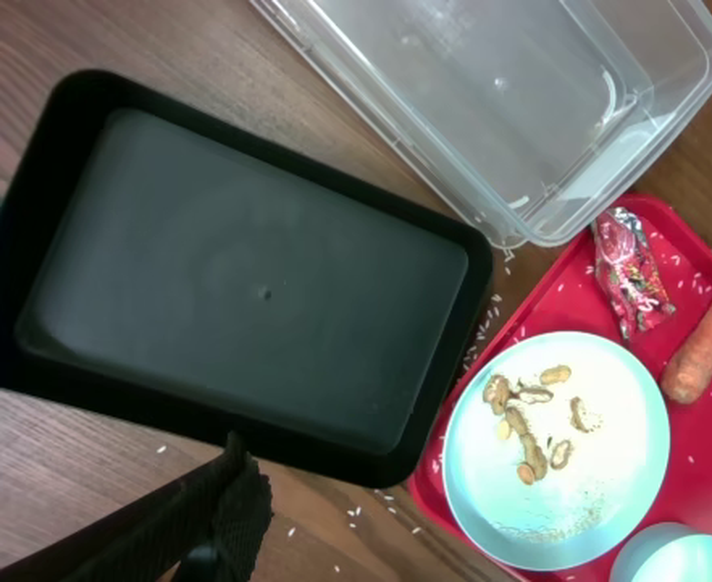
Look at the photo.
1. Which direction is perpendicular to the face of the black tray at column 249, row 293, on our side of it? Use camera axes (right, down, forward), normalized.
x=-0.02, y=0.04, z=-1.00
